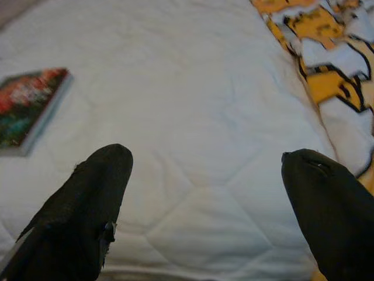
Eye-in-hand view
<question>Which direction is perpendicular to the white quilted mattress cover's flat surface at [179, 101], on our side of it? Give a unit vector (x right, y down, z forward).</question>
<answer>[-0.10, -0.67, -0.74]</answer>
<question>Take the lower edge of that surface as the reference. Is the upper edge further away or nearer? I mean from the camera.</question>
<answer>further away</answer>
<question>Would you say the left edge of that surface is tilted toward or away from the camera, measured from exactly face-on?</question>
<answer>away</answer>
